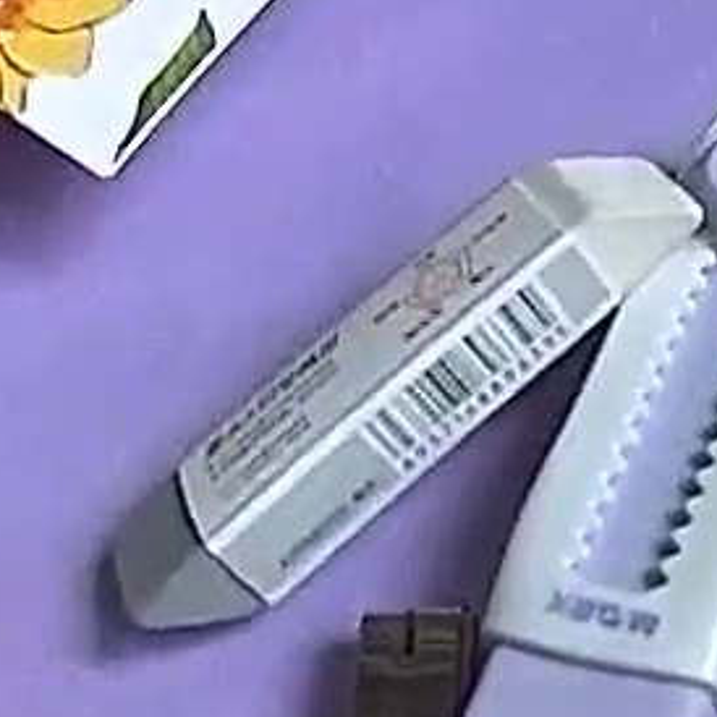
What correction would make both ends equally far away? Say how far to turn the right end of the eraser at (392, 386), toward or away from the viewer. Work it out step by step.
Ends: right (665, 162); left (129, 620)
Axis, left to right (right, down, forward): x=0.76, y=-0.64, z=-0.09
Result: turn it 5° away from the viewer
